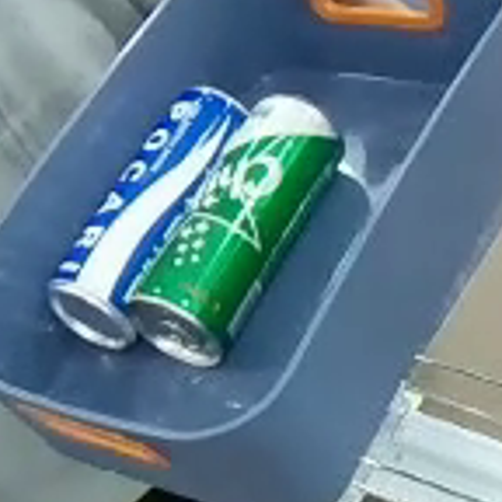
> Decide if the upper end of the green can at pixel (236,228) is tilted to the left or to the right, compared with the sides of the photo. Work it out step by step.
Ends: upper (313,106); lower (162,352)
Result: to the right
